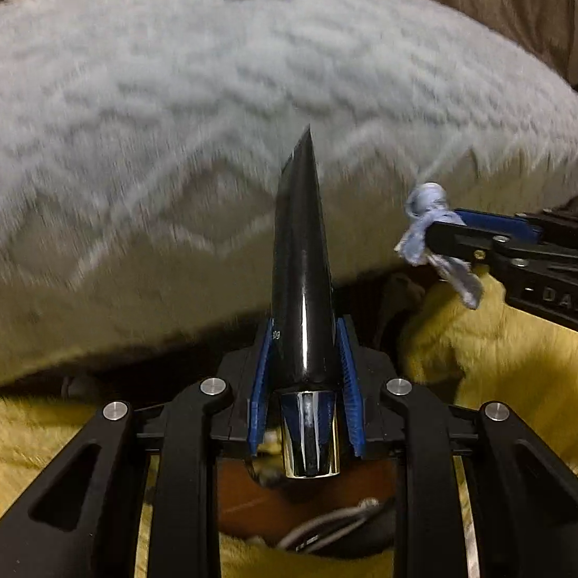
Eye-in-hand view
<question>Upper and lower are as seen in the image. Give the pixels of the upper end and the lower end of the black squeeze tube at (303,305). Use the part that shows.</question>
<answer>(295,129) and (312,479)</answer>
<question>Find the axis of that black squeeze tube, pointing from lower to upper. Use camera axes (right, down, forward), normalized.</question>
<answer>(-0.02, -0.89, 0.46)</answer>
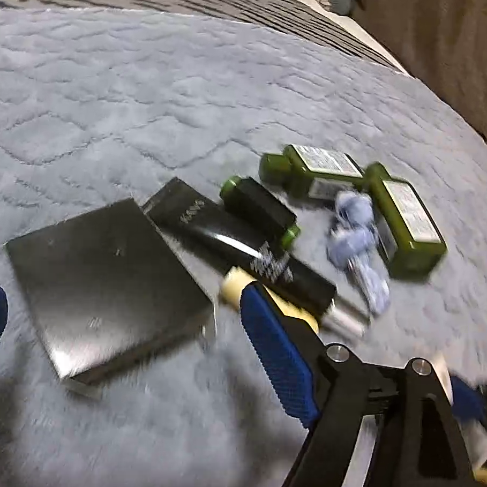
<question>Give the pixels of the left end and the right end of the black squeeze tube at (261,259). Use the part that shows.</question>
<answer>(154,190) and (365,330)</answer>
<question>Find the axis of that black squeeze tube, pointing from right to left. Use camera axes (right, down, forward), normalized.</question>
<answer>(-0.84, -0.54, 0.11)</answer>
